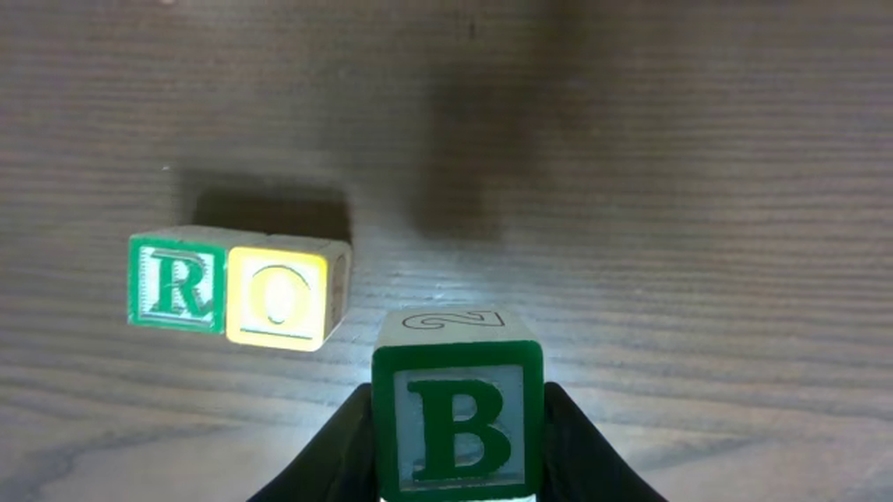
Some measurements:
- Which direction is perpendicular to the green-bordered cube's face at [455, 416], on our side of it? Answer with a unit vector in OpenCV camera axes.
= x=0.07, y=0.06, z=-1.00
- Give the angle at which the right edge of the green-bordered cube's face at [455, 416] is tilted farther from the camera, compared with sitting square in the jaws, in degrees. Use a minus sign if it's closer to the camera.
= 4
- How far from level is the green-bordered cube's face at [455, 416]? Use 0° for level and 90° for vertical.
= 8°
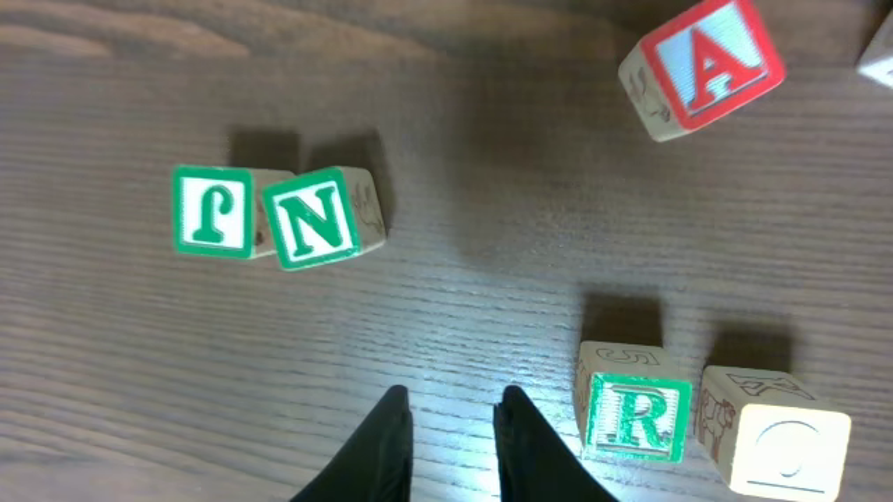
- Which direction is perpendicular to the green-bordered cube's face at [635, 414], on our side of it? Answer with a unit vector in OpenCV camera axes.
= x=-0.15, y=0.16, z=-0.98
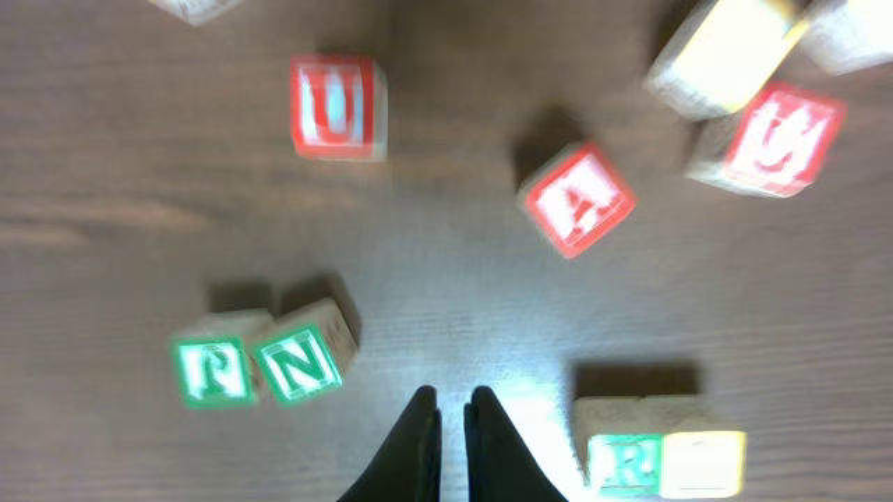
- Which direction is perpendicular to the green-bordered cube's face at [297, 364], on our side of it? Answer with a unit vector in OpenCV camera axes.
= x=-0.02, y=0.17, z=-0.99
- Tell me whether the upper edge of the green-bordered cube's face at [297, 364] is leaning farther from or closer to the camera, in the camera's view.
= closer
